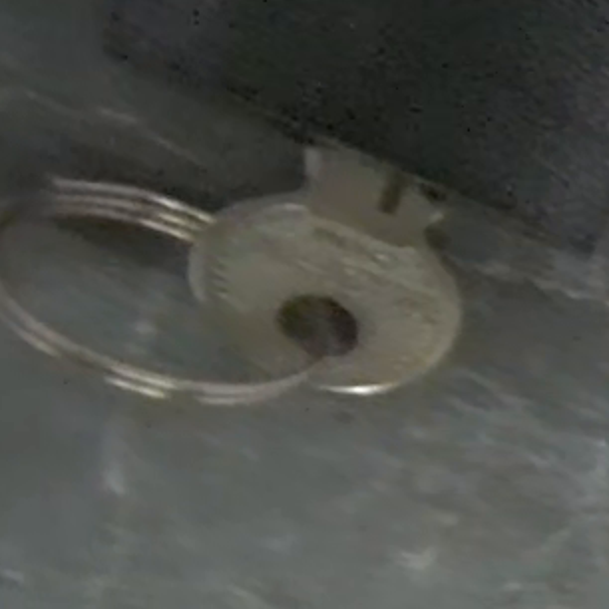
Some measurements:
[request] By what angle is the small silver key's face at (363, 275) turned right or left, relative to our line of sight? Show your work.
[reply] Normal (right, down, forward): (-0.06, -0.03, -1.00)
Result: left by 2°
